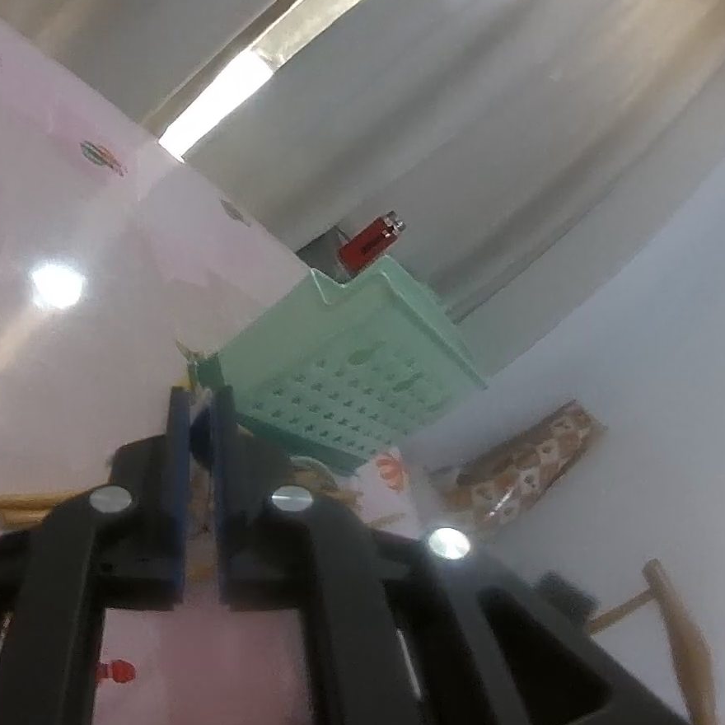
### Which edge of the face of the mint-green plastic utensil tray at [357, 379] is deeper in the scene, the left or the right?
Right

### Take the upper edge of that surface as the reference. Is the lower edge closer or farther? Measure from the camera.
Farther

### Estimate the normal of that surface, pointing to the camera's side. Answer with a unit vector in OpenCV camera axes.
[0.34, 0.78, -0.53]

